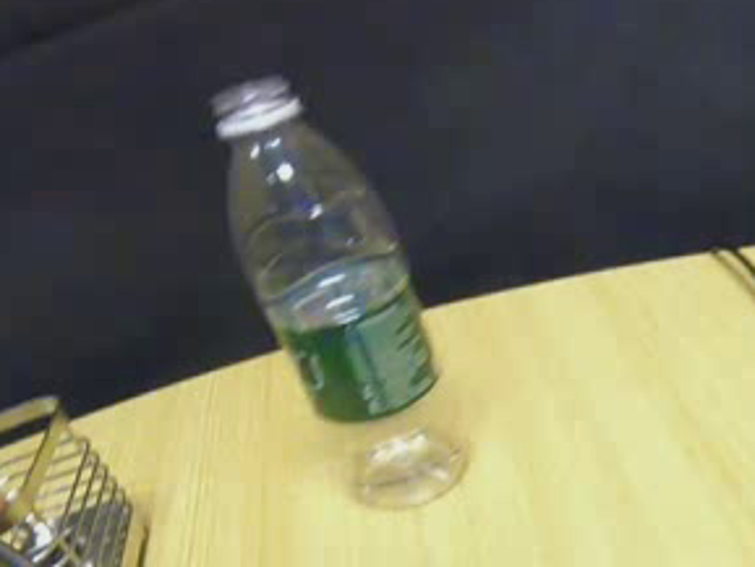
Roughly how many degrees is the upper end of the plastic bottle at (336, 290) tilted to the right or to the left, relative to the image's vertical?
21 degrees left
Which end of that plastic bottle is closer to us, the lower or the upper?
Upper
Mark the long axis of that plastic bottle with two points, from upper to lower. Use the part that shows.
(251, 81) and (417, 505)
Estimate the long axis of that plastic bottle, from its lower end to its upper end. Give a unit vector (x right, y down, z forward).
(-0.28, -0.92, -0.27)
